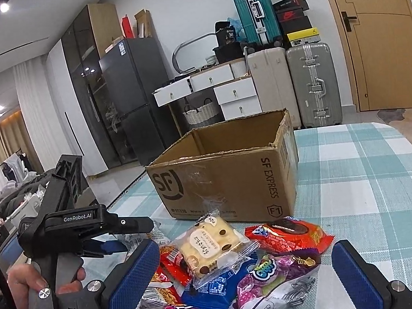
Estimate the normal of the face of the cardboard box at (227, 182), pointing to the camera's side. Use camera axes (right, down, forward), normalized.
x=-0.46, y=0.44, z=-0.77
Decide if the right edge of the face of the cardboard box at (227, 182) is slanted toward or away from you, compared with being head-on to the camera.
Toward.
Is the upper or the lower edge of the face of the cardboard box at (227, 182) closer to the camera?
Upper.
